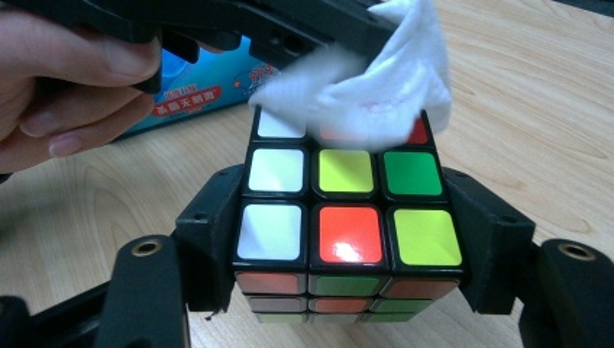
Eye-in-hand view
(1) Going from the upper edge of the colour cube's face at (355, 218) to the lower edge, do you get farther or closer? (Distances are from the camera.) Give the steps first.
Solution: Normal (right, down, forward): [0.03, -0.53, -0.85]
Result: closer
